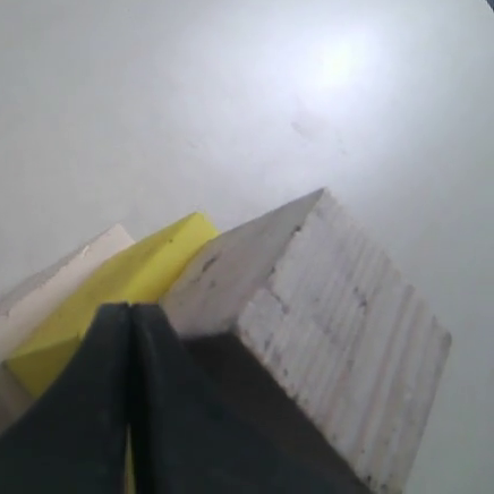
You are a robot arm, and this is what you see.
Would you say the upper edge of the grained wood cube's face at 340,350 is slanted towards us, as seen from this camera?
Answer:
no
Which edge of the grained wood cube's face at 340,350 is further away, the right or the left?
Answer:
right
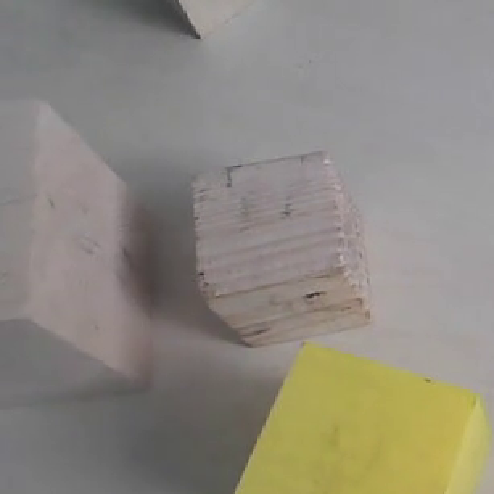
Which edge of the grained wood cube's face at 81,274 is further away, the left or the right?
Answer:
right
